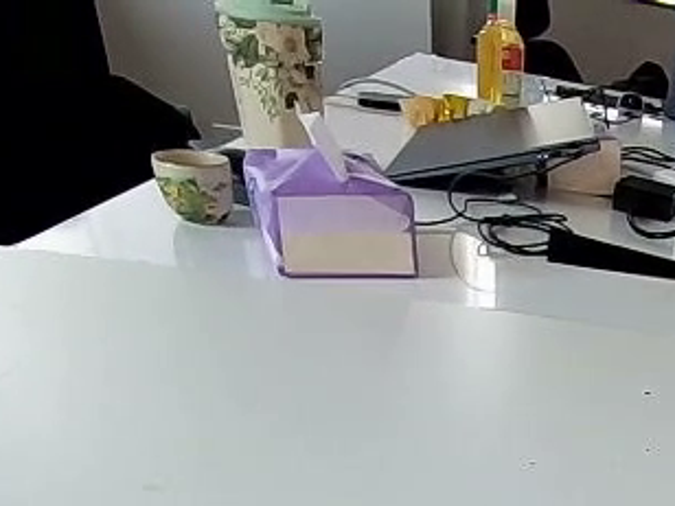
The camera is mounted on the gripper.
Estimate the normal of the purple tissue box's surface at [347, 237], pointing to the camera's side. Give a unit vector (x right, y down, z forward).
(0.13, 0.19, -0.97)
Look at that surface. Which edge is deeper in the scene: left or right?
Right
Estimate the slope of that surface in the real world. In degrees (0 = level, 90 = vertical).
84°
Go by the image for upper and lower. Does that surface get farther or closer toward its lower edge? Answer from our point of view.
Farther
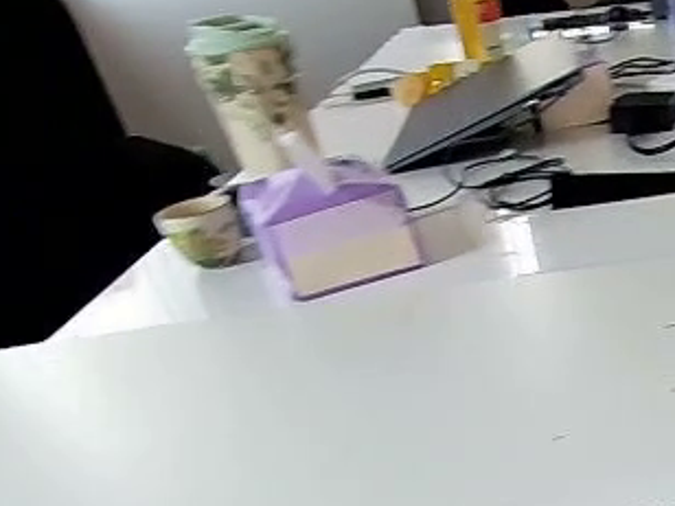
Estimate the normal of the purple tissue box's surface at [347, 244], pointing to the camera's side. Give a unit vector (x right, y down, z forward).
(0.13, 0.17, -0.98)
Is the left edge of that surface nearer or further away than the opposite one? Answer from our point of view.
Nearer
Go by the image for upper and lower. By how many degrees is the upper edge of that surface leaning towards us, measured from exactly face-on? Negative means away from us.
9
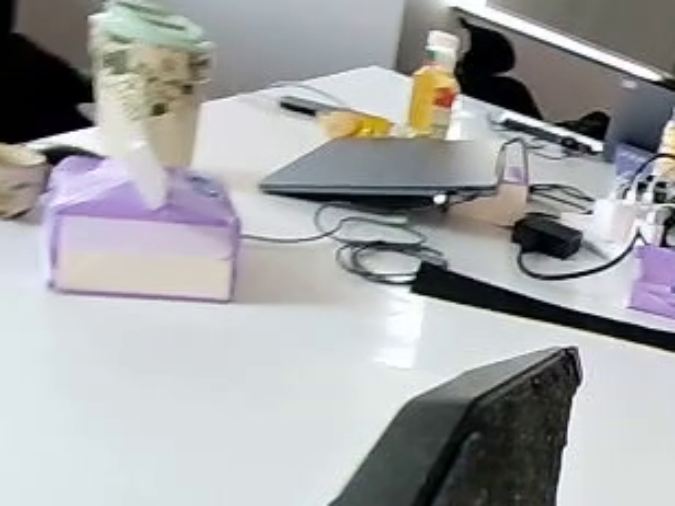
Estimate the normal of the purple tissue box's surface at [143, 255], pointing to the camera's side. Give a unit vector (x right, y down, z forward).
(0.17, 0.25, -0.95)
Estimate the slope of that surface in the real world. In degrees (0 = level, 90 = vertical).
82°
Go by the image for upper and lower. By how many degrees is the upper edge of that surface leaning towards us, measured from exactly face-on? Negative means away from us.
15
